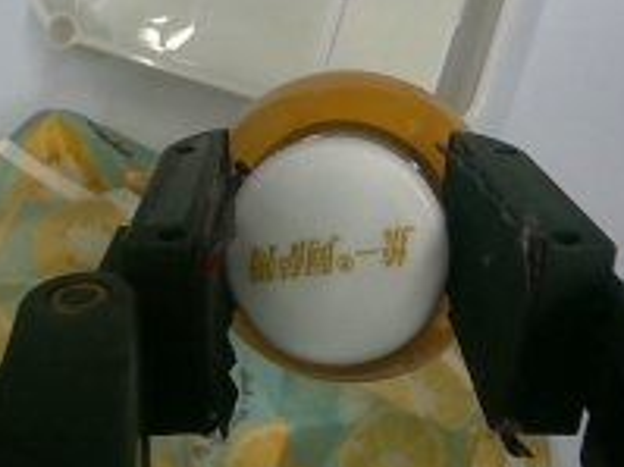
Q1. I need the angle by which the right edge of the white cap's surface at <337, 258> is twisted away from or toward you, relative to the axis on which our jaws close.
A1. toward me by 5 deg

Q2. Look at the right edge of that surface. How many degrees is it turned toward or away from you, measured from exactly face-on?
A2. 0 deg

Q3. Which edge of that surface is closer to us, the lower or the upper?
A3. the upper edge

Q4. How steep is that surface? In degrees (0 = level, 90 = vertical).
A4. 5 deg

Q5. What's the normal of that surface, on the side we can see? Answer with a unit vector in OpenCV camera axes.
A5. [-0.03, 0.17, -0.99]

